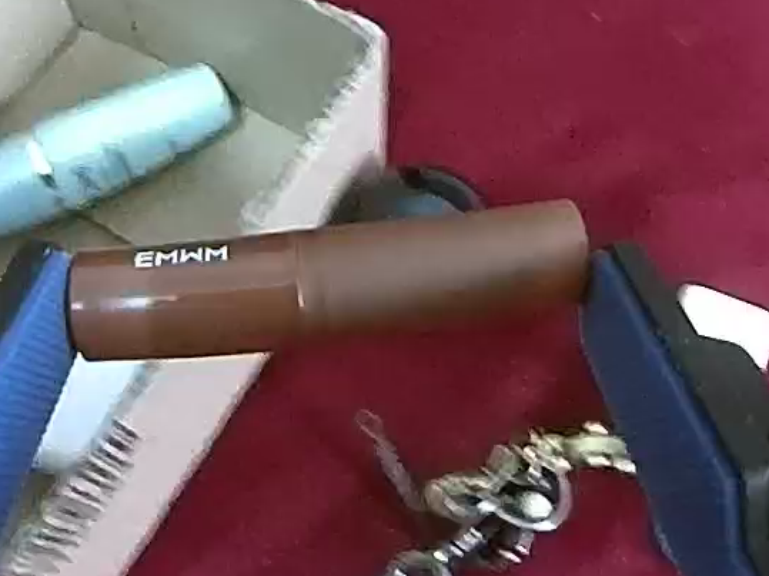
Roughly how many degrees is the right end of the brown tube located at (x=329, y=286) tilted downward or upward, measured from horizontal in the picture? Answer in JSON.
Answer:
{"direction": "up", "degrees": 7}
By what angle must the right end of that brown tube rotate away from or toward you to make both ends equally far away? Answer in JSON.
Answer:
{"turn": "toward", "degrees": 1}
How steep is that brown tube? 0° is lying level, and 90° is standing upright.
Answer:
3 degrees
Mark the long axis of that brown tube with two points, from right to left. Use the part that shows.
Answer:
(x=588, y=246) and (x=68, y=310)
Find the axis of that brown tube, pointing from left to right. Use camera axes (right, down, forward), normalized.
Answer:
[0.99, -0.13, 0.08]
